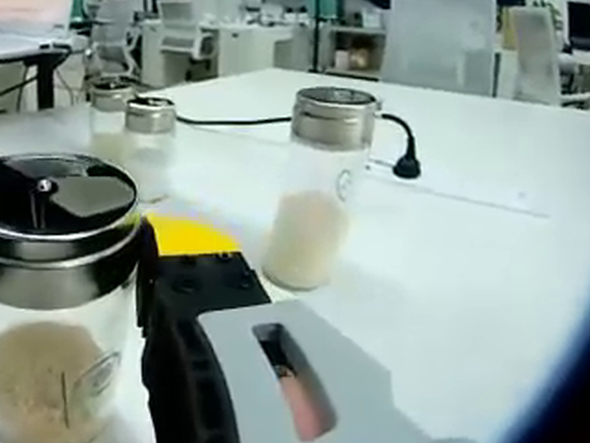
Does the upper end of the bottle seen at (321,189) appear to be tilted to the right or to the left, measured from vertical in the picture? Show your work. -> Ends: upper (339,88); lower (290,287)
Result: right
